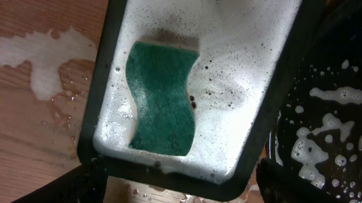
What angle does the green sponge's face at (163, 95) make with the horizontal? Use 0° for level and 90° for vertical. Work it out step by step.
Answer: Normal (right, down, forward): (0.10, 0.19, -0.98)
Up: (0.07, 0.19, -0.98)
Result: 2°
